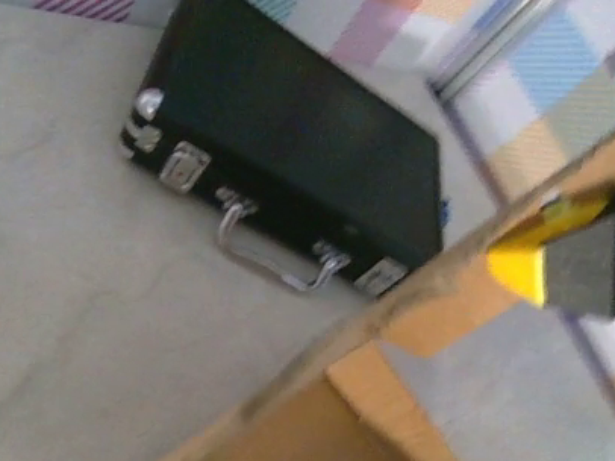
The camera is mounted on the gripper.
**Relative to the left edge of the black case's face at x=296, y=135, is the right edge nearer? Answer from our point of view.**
no

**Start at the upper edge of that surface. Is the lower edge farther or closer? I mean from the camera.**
closer

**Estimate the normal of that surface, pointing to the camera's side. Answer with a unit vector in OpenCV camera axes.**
(0.58, -0.54, -0.61)

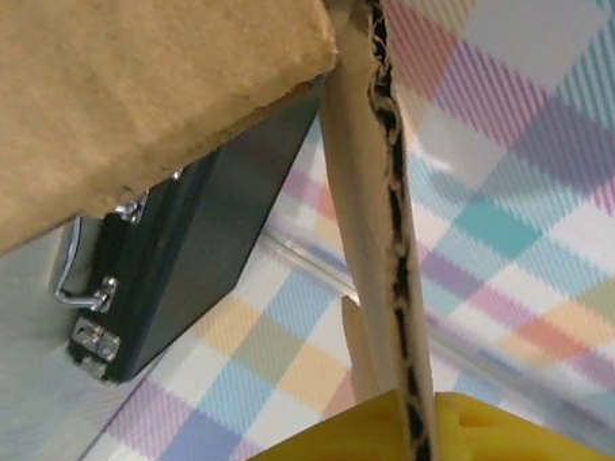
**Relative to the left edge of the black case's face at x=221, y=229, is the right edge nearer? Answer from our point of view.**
no

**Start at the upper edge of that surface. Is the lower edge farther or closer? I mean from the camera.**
farther

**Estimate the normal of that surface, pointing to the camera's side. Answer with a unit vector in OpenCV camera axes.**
(0.83, 0.53, -0.16)

